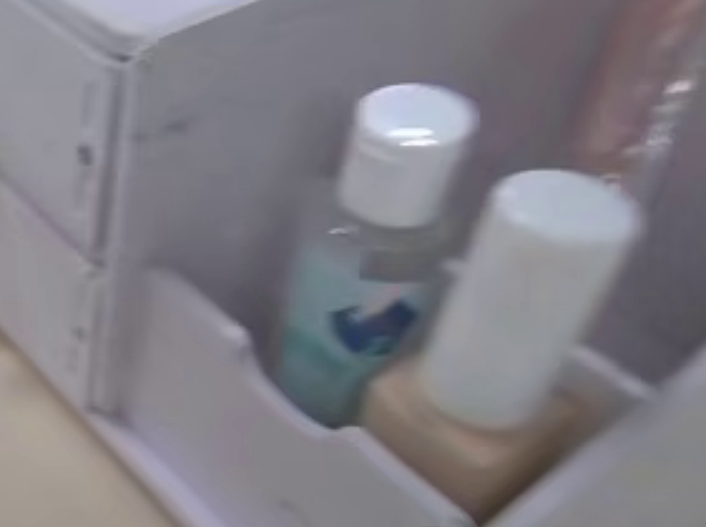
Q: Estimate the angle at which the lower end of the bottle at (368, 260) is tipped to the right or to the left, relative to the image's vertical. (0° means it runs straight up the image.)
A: left by 19°
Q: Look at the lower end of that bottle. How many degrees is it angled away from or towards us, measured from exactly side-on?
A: away by 27°
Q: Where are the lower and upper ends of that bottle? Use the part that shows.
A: (312, 420) and (428, 85)
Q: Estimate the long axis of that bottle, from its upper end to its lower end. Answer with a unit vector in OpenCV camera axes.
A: (-0.26, 0.86, 0.44)
